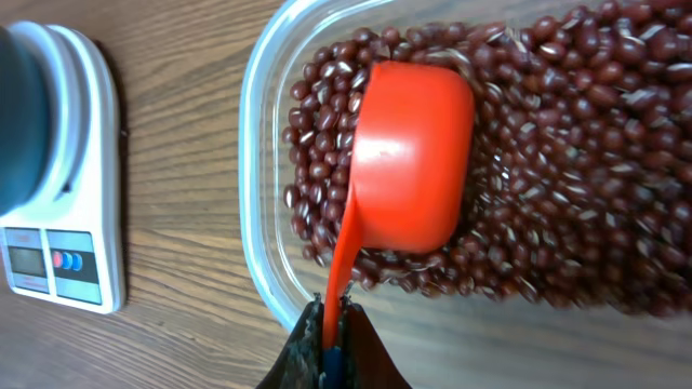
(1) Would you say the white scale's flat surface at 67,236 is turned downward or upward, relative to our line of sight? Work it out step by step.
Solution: Normal (right, down, forward): x=-0.43, y=0.09, z=-0.90
Result: Downward
